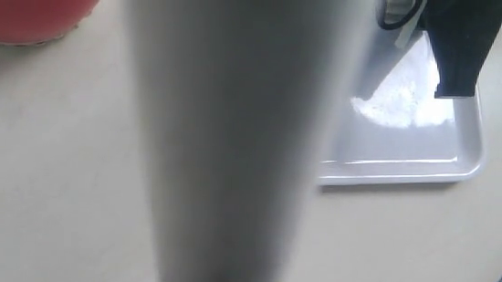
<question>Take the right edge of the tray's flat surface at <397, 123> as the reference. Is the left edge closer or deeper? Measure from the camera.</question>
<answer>closer</answer>
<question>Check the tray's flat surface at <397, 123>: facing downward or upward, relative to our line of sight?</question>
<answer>up</answer>
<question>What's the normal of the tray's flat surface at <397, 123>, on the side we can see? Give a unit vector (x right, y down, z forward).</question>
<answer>[0.35, -0.26, -0.90]</answer>
